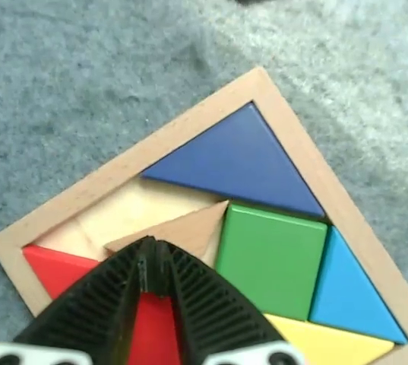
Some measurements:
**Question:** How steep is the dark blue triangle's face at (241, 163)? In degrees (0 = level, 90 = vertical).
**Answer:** 2 deg.

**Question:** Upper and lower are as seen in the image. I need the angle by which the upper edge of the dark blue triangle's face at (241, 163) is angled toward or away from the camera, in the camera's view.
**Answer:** Away from the camera by 4 deg.

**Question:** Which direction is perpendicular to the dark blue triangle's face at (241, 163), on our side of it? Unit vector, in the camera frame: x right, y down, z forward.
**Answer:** [-0.01, -0.01, -1.00]

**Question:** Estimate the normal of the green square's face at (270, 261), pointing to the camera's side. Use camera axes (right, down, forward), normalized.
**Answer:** [0.00, 0.00, -1.00]

